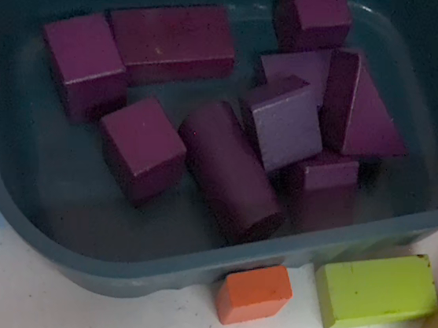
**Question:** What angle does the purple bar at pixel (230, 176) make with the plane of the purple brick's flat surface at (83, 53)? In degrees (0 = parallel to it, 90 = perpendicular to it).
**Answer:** 3°

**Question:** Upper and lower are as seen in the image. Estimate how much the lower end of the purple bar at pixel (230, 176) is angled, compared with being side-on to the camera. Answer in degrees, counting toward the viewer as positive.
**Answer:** 19

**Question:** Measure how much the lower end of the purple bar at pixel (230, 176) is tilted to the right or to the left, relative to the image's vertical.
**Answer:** Right by 25°

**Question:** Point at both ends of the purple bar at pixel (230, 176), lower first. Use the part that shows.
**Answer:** (259, 240) and (198, 108)

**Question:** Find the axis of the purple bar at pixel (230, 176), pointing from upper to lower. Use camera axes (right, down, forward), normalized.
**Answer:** x=0.44, y=0.83, z=-0.34

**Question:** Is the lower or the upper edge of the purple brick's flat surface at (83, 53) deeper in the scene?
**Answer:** Upper

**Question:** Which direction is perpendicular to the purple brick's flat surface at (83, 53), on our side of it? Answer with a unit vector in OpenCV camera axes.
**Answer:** x=0.12, y=-0.48, z=-0.87

